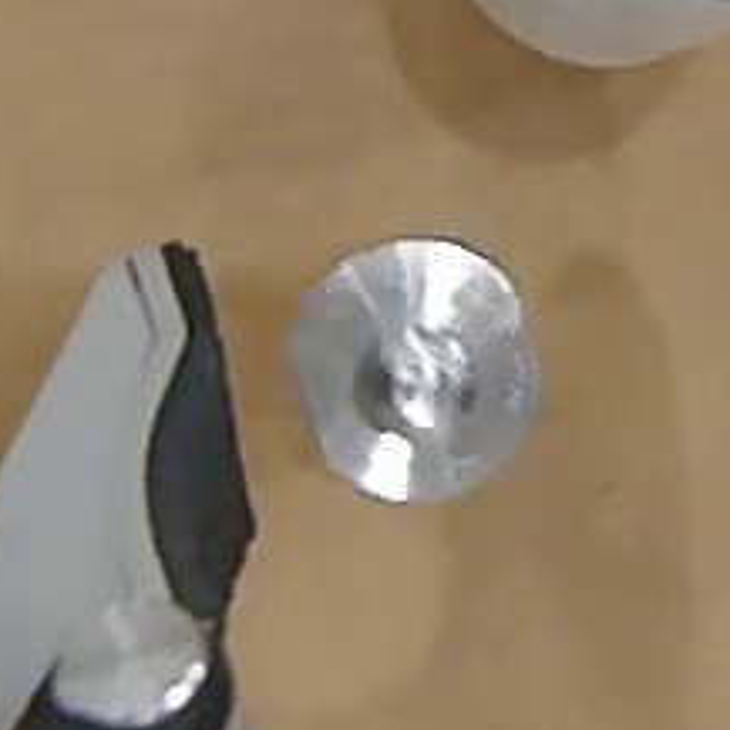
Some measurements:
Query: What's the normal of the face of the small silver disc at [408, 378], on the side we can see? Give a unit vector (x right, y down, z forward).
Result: x=0.08, y=0.06, z=-0.99
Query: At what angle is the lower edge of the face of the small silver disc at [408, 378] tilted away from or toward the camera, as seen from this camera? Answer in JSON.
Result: {"direction": "away", "degrees": 4}
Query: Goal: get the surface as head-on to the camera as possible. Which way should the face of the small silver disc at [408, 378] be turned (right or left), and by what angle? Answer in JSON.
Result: {"turn": "left", "degrees": 6}
